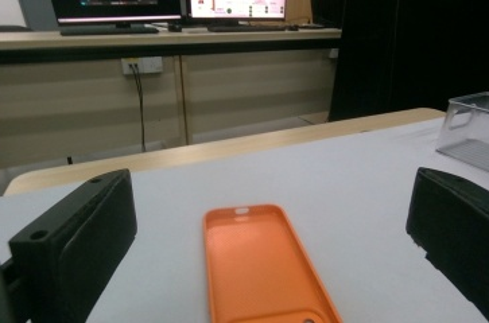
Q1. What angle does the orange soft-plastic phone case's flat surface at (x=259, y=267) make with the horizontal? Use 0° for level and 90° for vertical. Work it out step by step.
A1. Normal (right, down, forward): x=0.00, y=-0.89, z=-0.46
Up: x=0.00, y=-0.89, z=-0.45
Result: 1°.

